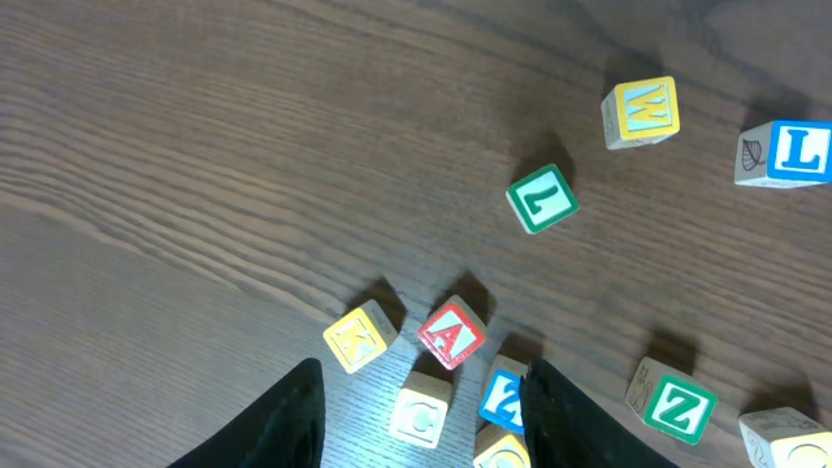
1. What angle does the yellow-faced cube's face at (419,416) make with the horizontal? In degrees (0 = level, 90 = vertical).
0 degrees
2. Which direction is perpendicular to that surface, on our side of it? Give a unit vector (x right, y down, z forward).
(-0.17, 0.01, -0.98)
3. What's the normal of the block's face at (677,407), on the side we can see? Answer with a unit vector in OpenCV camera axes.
(-0.19, 0.01, -0.98)
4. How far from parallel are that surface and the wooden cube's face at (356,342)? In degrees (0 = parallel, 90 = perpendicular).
1 degree
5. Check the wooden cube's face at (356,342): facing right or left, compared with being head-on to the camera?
left
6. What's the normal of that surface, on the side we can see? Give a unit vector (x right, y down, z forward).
(-0.18, 0.02, -0.98)
